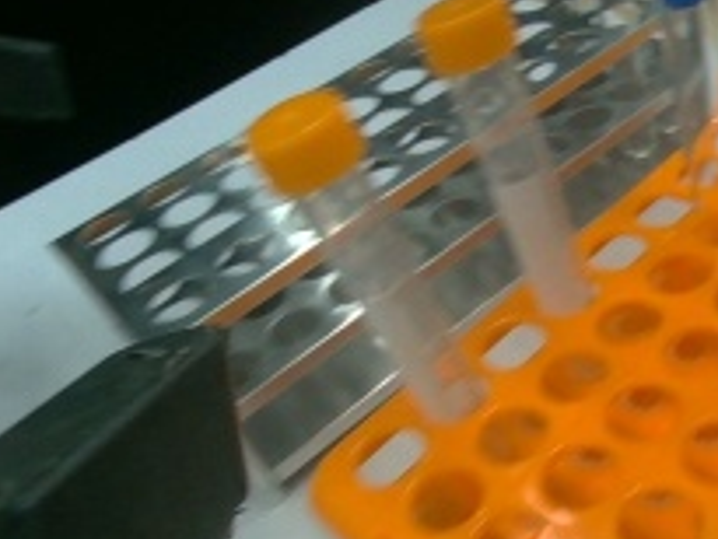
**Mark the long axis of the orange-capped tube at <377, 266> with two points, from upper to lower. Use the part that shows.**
<286, 101> and <460, 418>

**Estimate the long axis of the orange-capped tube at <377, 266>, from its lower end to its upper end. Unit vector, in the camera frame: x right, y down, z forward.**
x=-0.41, y=-0.74, z=-0.53

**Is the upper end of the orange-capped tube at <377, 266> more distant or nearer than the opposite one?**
Nearer

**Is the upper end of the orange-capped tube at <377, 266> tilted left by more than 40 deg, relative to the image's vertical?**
No

